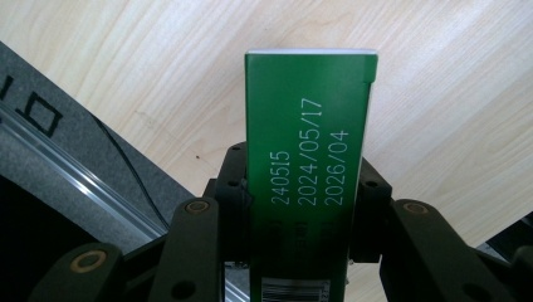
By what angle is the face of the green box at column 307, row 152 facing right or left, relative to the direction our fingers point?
Left by 3 degrees.
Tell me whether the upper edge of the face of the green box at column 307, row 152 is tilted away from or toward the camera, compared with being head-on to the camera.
Toward.
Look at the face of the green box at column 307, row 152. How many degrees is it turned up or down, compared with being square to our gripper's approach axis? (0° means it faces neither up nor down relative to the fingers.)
Down by 2 degrees.
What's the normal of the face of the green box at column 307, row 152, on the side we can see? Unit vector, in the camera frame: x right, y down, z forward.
[-0.05, 0.33, -0.94]
